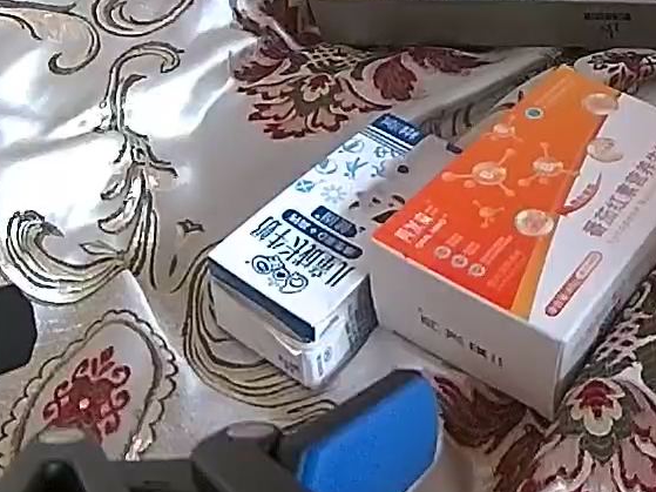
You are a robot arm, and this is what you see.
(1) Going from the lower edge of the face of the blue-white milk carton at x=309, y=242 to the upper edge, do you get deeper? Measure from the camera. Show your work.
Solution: Normal (right, down, forward): x=-0.01, y=-0.70, z=-0.71
Result: yes
